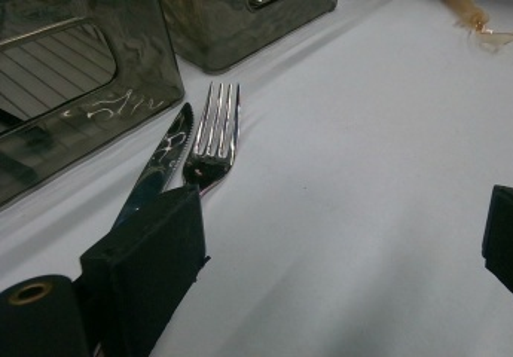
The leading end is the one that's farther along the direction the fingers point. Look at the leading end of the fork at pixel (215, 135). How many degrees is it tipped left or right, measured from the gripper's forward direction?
3° left
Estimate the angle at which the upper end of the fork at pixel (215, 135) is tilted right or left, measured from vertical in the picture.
13° right
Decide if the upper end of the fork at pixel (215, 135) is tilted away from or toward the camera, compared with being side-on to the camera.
away from the camera
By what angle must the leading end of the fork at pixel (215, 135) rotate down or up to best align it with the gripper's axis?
turn it 33° down
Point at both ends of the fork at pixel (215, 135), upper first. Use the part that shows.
(228, 81) and (203, 189)
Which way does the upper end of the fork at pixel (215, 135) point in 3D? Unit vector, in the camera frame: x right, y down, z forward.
x=0.07, y=-0.77, z=0.64
